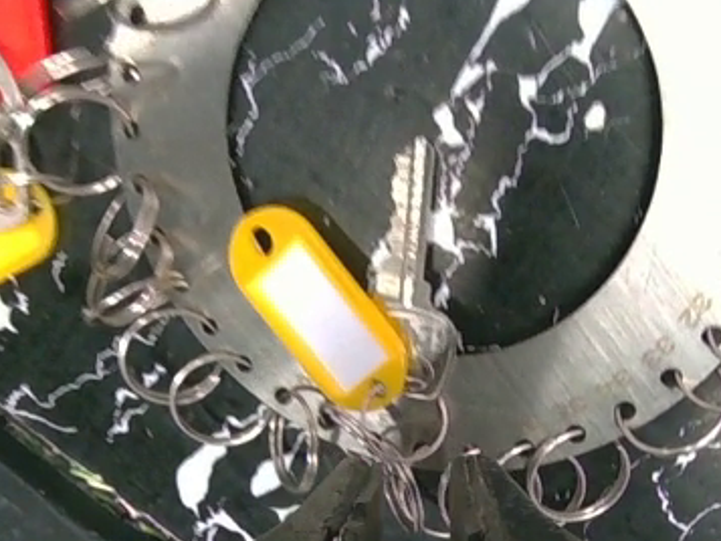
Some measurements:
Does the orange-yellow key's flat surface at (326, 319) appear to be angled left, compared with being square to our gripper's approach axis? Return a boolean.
true
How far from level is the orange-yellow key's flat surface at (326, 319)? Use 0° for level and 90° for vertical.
6 degrees
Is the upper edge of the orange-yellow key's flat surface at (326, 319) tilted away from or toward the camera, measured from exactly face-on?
toward
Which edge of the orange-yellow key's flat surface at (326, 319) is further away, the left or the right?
left
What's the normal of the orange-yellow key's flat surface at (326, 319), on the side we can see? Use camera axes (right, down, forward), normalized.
[-0.30, 0.15, -0.94]
